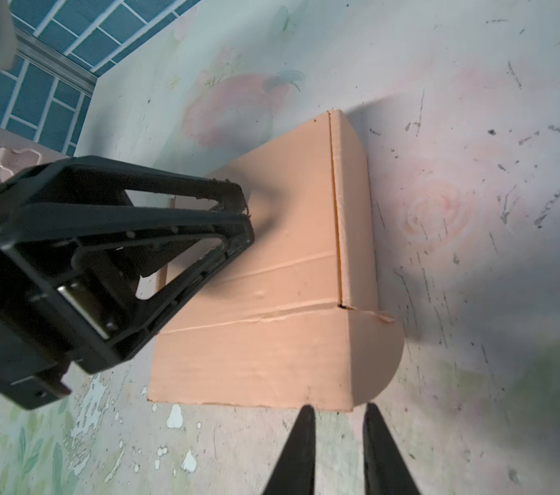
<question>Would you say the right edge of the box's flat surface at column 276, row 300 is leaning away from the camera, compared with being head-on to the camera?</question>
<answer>No.</answer>
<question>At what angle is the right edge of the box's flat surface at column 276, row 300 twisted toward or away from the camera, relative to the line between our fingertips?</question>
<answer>30° toward.</answer>
